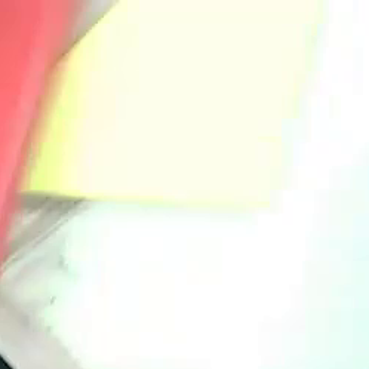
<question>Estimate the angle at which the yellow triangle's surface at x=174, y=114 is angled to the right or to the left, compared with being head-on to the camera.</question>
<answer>12° to the right</answer>
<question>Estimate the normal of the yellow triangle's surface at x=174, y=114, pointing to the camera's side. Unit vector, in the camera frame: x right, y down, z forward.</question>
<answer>[0.23, 0.15, -0.96]</answer>
